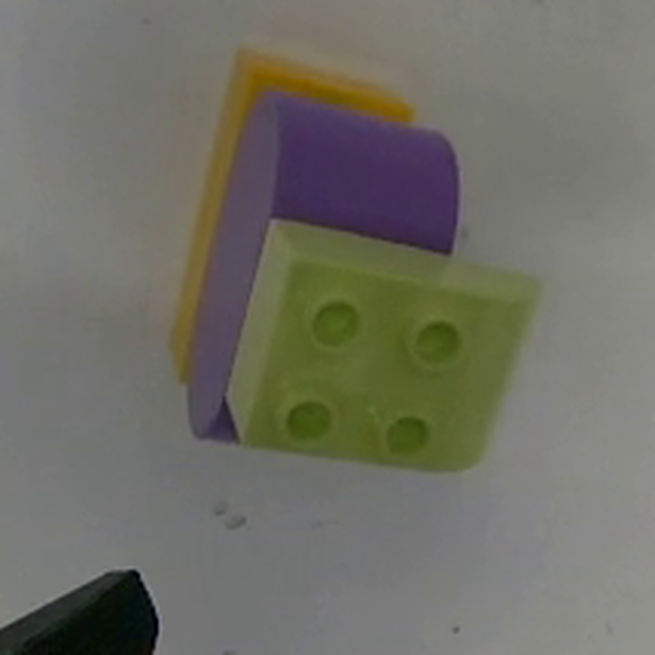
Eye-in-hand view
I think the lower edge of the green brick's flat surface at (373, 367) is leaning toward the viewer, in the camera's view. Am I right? No
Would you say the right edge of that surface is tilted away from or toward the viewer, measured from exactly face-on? Away
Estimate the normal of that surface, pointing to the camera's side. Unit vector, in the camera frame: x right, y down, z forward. x=0.26, y=0.35, z=-0.90
